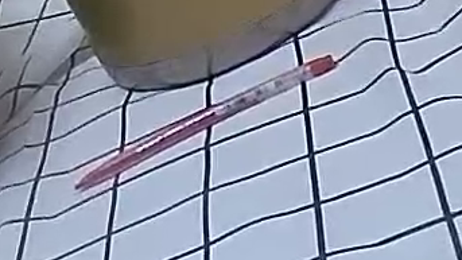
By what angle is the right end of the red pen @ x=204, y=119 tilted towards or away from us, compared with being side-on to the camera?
towards by 5 deg
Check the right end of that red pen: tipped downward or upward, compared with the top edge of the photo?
up
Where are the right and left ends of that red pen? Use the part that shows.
x=337, y=59 and x=75, y=187
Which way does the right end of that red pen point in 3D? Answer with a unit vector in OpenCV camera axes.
x=0.90, y=-0.42, z=-0.07
